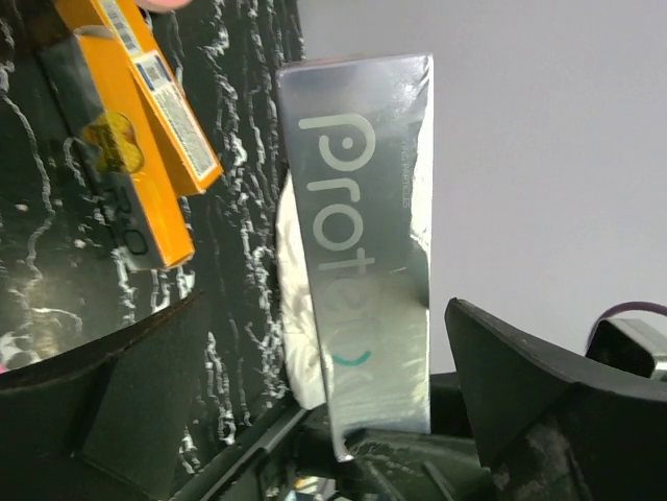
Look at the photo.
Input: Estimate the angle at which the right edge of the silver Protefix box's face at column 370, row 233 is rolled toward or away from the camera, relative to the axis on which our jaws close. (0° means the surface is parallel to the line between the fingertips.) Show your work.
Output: Normal (right, down, forward): [0.07, 0.45, -0.89]
Line between the fingertips: [1.00, 0.01, 0.00]
Result: Away from the camera by 4 degrees
